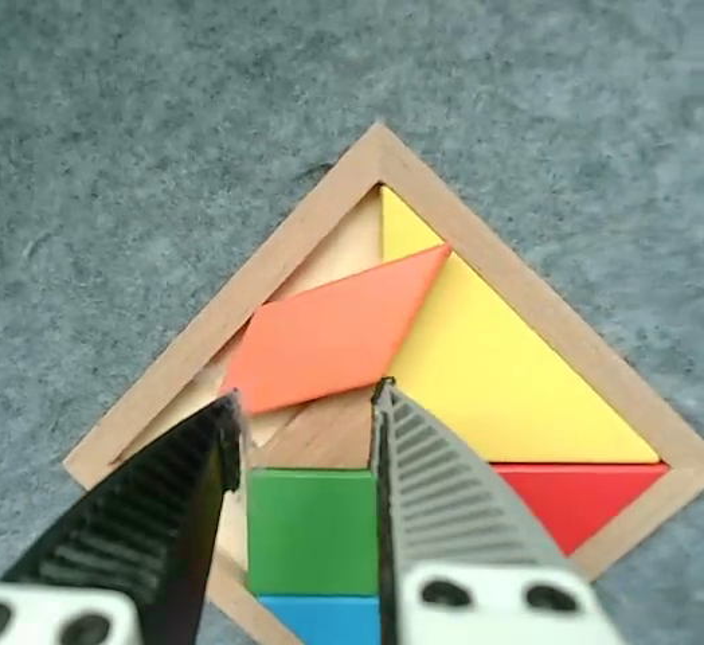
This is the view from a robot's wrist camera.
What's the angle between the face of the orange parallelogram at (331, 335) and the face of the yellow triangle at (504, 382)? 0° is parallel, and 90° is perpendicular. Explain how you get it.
Normal (right, down, forward): (-0.28, 0.09, -0.96)
Other normal: (0.06, 0.15, -0.99)
Result: 20°.
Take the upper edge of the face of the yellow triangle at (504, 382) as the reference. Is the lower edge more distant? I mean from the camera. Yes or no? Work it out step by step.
Normal (right, down, forward): (0.06, 0.15, -0.99)
Result: Yes.
